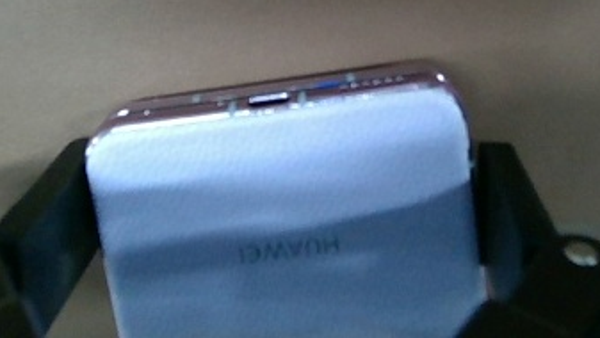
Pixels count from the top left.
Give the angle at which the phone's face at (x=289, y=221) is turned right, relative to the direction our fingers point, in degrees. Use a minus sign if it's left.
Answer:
2
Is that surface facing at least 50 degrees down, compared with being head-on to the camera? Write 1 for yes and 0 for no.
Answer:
0
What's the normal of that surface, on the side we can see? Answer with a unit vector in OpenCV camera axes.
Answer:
[-0.02, 0.41, -0.91]
